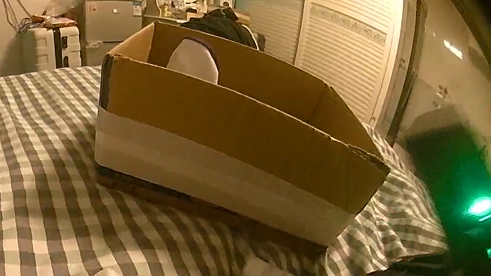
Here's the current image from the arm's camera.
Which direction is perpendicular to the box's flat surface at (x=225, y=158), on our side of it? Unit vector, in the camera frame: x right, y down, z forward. (0.06, 0.45, -0.89)
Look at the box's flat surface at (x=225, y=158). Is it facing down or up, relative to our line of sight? down
